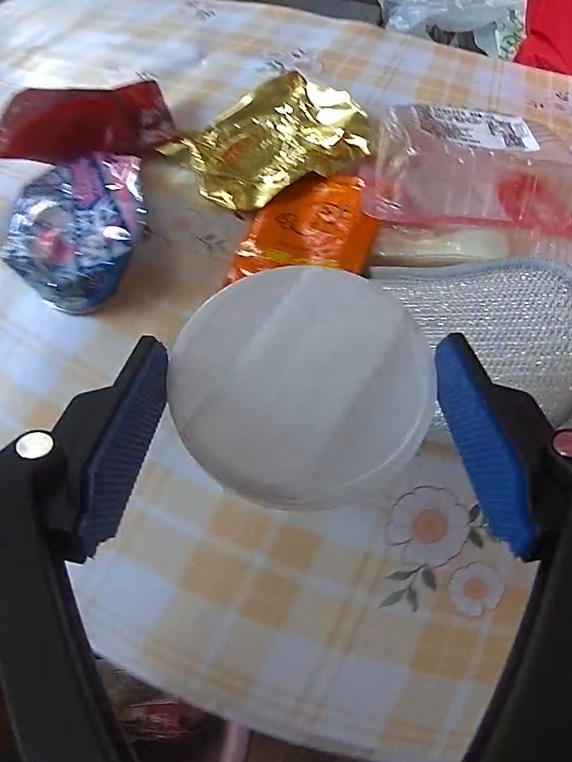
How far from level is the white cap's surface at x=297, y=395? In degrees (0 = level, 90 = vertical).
6°

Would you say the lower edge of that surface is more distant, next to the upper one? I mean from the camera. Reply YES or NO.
NO

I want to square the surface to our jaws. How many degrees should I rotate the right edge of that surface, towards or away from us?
turn it 1° towards us

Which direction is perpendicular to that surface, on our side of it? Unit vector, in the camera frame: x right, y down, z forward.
(-0.01, -0.36, -0.93)

